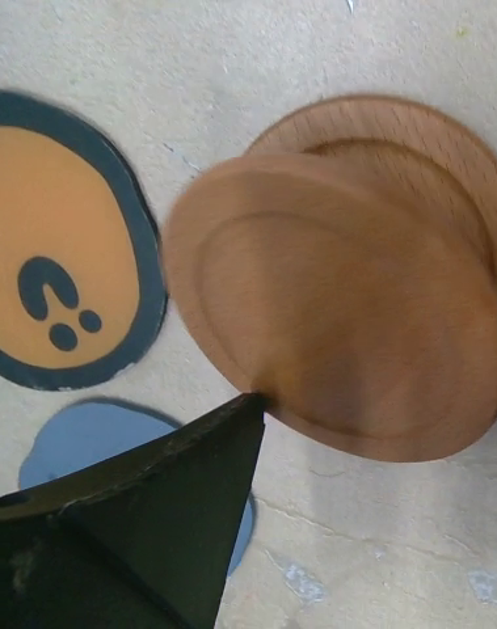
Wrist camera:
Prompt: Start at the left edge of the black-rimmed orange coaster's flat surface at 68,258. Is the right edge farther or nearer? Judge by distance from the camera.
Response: Nearer

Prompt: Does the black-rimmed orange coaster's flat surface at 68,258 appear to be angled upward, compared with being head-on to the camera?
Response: No

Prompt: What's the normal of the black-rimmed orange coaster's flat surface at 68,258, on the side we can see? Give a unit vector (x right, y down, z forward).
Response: (-0.40, 0.32, -0.86)

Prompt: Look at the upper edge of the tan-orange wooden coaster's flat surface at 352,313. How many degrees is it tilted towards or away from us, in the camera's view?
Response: Towards by 30 deg

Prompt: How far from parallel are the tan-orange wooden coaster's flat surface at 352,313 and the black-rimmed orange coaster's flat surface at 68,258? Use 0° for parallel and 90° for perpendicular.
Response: 12 deg

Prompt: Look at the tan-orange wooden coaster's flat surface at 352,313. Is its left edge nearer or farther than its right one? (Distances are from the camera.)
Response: Farther

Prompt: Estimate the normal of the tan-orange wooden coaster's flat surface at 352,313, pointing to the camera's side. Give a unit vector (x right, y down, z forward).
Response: (-0.48, 0.47, -0.74)

